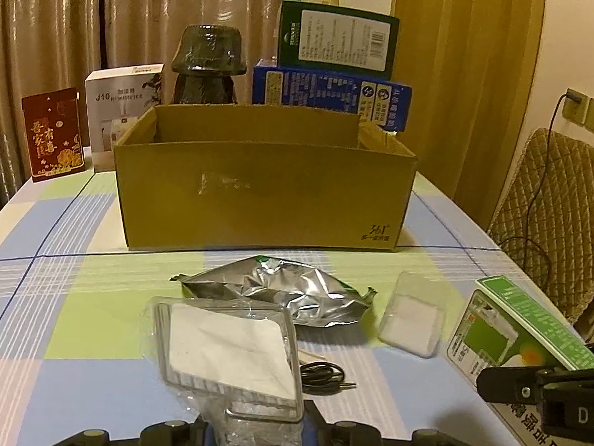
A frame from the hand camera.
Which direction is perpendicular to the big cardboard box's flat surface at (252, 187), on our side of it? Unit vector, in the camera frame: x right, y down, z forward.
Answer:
[0.16, 0.49, -0.86]
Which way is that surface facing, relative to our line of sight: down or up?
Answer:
Down
